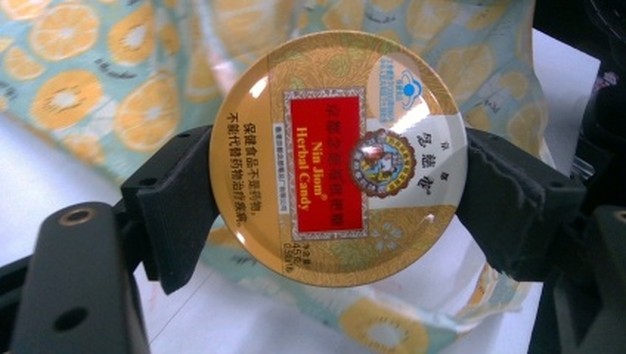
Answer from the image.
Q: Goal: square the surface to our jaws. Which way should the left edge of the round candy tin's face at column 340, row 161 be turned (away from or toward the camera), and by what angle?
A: 0 degrees
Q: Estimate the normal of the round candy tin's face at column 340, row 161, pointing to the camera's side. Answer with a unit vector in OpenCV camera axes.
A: [0.00, 0.02, -1.00]
